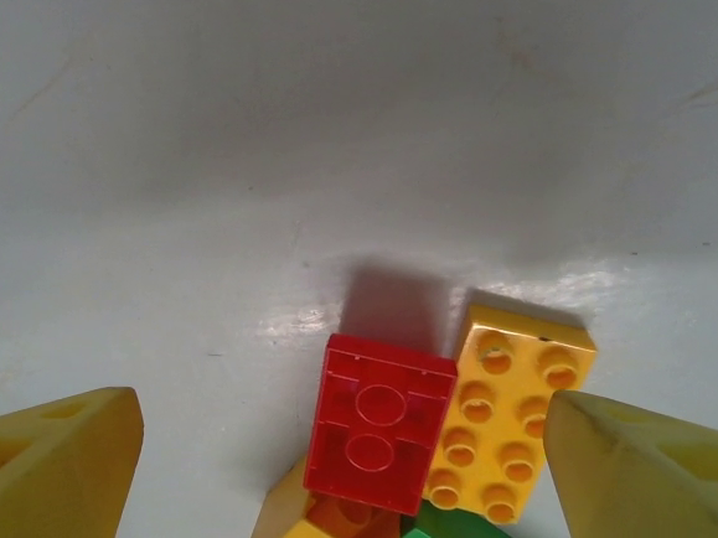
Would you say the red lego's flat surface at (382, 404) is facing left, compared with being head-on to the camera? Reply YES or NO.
YES
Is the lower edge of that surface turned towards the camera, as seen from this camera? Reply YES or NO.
NO
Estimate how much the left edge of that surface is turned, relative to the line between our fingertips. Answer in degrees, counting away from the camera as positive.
12
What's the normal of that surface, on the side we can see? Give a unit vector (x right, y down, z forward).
[-0.18, 0.36, -0.92]
